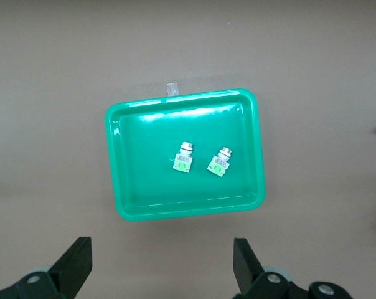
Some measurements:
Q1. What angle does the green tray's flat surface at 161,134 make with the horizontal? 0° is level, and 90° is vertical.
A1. 0 deg

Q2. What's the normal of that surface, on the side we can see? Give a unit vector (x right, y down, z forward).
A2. [0.01, 0.05, -1.00]

